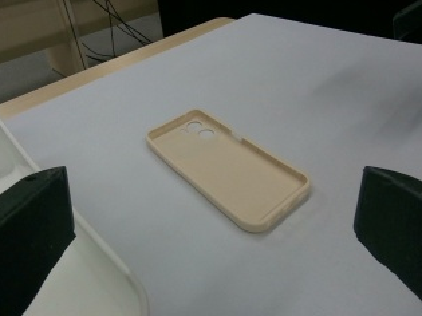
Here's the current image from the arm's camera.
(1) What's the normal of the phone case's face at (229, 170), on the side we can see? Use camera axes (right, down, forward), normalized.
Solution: (-0.01, -0.75, -0.66)
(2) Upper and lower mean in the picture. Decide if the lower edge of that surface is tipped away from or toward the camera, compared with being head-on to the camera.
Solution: Toward the camera.
